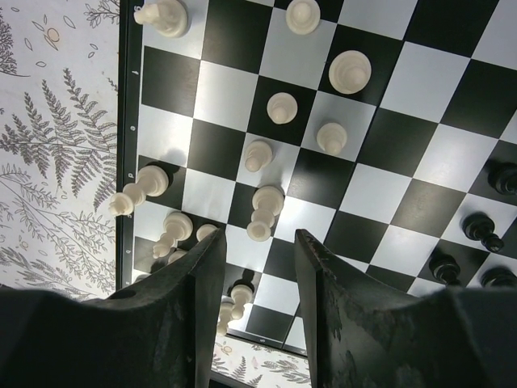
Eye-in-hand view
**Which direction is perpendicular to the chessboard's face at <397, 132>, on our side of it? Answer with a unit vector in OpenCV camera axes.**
(-0.16, 0.43, -0.89)

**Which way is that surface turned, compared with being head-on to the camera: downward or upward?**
Down.

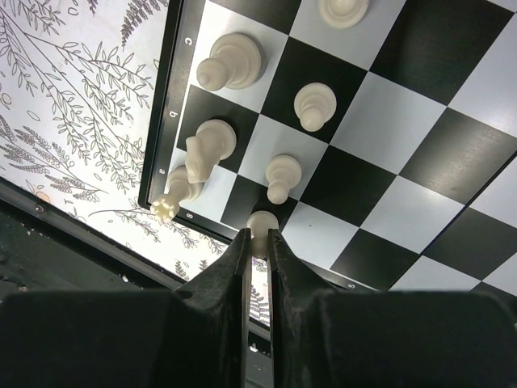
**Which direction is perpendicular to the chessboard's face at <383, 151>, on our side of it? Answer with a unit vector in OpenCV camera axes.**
(-0.23, 0.51, -0.83)

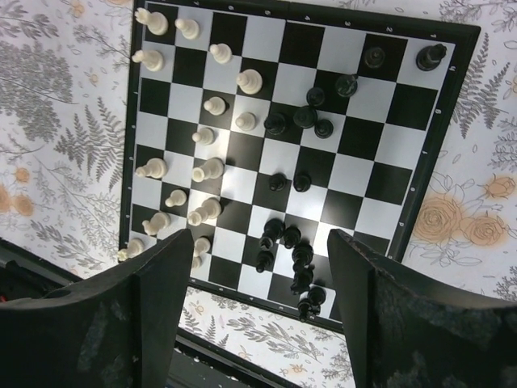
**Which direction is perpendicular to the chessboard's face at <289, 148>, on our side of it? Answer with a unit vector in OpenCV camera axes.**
(-0.25, 0.23, -0.94)

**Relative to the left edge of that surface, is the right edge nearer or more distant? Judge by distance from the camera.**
Nearer.

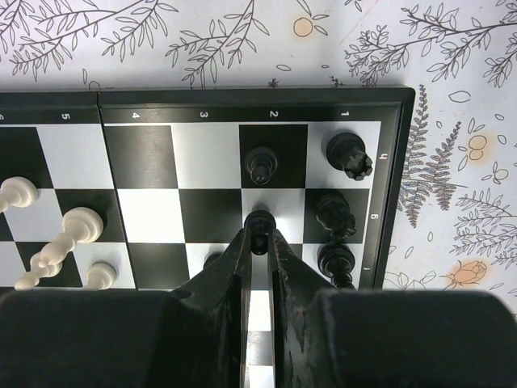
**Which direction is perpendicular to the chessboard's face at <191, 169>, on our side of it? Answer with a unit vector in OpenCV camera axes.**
(-0.04, 0.39, -0.92)

